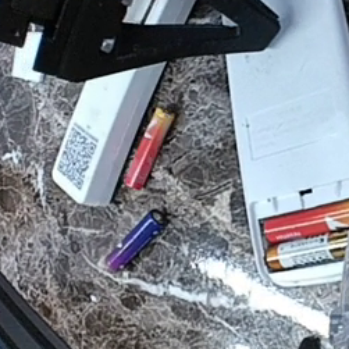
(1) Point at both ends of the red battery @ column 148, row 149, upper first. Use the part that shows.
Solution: column 166, row 110 and column 131, row 188
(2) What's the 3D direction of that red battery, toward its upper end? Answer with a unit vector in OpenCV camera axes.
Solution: x=0.41, y=-0.88, z=-0.25
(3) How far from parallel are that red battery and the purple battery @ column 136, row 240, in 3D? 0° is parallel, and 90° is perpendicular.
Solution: 23 degrees
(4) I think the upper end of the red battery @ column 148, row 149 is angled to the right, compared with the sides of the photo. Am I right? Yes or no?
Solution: yes
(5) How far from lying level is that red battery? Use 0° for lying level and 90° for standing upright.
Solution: 0 degrees
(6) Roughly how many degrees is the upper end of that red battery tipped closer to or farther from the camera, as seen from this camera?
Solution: closer by 13 degrees
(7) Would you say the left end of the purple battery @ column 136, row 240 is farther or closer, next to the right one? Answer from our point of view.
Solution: farther
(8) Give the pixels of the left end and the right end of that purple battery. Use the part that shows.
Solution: column 109, row 268 and column 163, row 213
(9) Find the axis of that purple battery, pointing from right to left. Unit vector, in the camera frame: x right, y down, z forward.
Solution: x=-0.63, y=0.63, z=0.46
